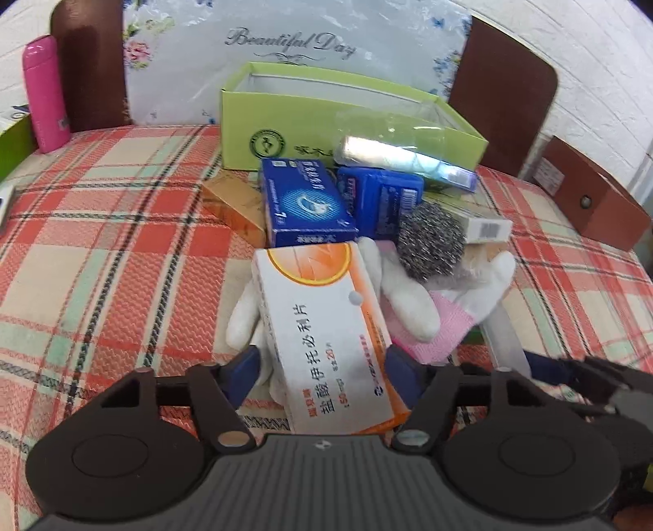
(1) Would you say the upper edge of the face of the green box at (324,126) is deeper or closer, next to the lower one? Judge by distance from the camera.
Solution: Closer.
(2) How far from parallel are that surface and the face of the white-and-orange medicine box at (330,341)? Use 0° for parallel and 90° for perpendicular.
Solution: 73°.
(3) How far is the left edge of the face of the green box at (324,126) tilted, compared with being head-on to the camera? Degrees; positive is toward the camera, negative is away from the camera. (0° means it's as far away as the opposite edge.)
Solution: 3
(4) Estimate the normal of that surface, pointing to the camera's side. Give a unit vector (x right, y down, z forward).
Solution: x=0.05, y=0.76, z=-0.65
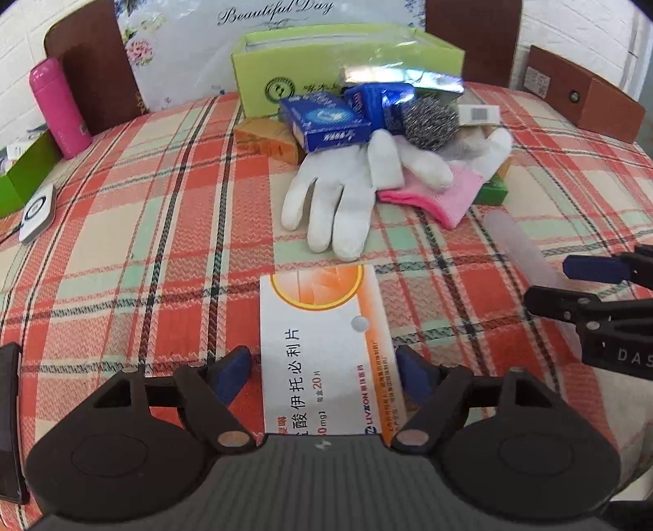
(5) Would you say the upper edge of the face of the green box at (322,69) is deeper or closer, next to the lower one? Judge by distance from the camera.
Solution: Closer.
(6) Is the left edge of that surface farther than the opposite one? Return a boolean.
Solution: False
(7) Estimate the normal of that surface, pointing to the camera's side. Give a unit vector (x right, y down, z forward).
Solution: x=0.14, y=0.81, z=-0.57
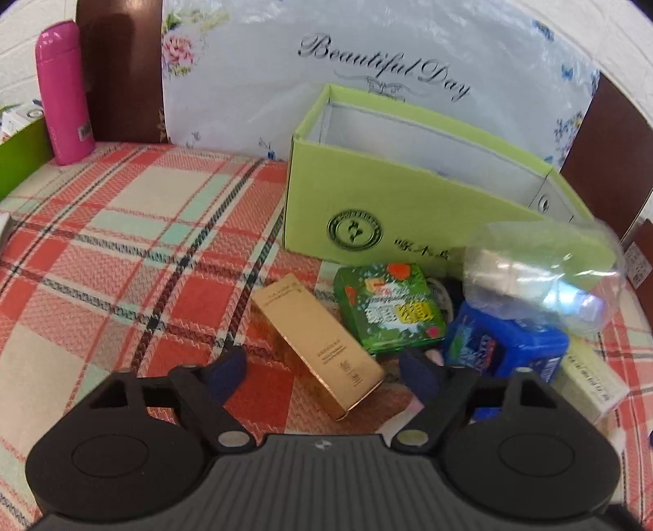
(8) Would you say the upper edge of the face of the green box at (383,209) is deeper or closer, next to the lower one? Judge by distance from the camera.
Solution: Closer.
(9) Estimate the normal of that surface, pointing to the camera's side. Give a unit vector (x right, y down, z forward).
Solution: x=-0.14, y=0.72, z=-0.68
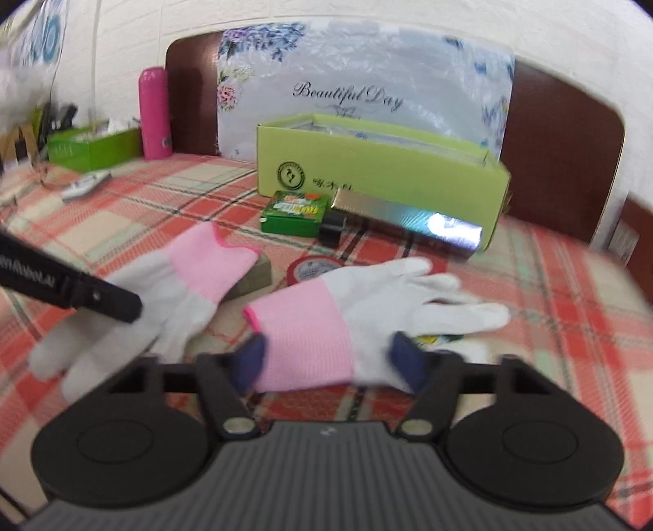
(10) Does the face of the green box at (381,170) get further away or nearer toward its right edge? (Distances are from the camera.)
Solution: Nearer.
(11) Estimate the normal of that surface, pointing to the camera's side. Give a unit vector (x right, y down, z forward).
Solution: x=-0.36, y=0.52, z=-0.77
